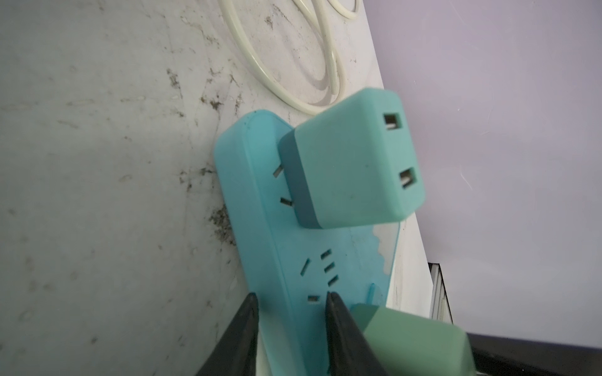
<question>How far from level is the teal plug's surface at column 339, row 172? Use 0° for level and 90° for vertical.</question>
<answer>88 degrees</answer>
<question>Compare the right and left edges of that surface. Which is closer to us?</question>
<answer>The right edge</answer>
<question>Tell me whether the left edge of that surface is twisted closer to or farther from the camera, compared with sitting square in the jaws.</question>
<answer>Farther from the camera</answer>
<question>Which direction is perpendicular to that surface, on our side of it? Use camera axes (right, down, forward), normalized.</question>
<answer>x=-0.63, y=0.22, z=-0.74</answer>
